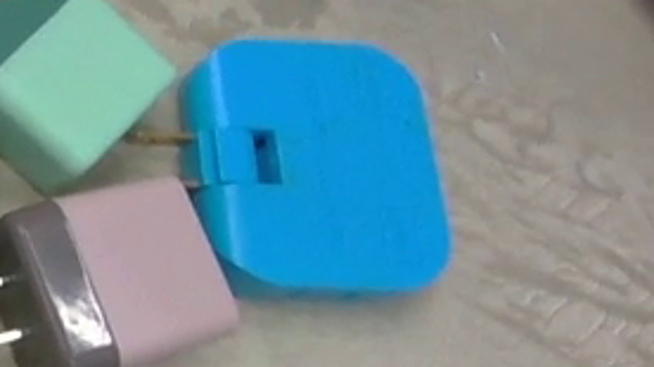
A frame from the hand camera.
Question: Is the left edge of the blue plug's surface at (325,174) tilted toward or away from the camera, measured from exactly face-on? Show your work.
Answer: Normal (right, down, forward): (0.50, -0.31, -0.81)
Result: Toward the camera

